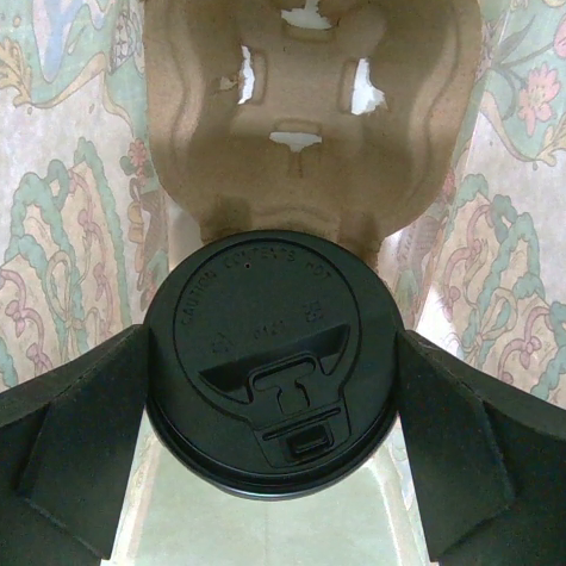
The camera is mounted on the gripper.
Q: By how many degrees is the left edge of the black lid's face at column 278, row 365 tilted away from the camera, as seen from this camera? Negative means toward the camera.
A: -1
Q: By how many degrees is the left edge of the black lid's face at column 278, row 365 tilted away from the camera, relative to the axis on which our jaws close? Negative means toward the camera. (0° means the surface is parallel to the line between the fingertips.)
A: 0
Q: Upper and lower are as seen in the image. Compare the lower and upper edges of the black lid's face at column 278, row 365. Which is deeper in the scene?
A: the upper edge
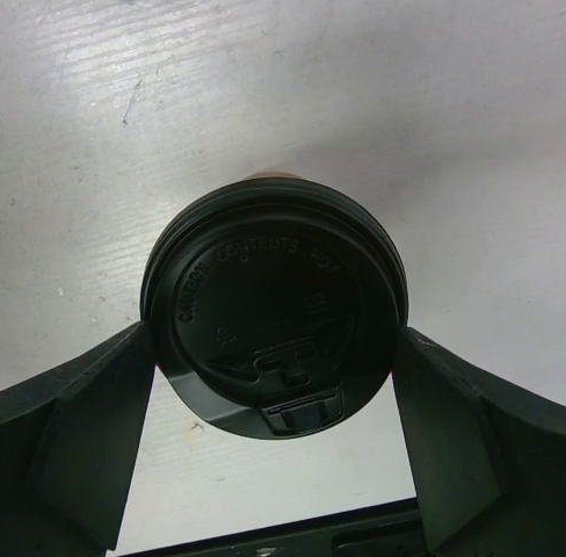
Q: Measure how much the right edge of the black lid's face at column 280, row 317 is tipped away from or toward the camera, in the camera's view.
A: 0°
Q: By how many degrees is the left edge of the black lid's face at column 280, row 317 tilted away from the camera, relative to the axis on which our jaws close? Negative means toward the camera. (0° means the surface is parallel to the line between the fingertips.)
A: 0
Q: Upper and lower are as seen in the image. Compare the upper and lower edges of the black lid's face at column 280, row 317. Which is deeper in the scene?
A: the lower edge
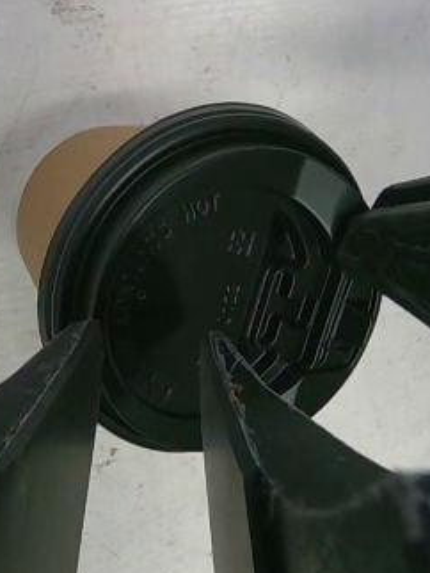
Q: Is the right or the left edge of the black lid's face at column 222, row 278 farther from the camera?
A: the right edge
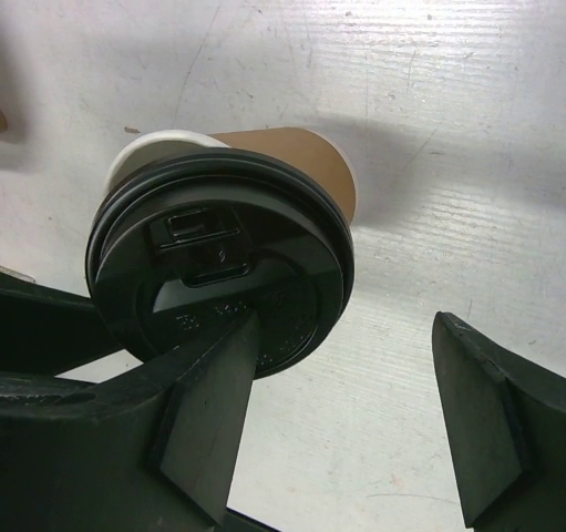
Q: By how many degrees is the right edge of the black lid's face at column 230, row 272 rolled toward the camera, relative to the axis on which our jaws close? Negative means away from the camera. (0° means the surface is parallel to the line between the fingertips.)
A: -5
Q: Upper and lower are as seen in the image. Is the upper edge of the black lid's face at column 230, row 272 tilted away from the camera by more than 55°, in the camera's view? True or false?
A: false
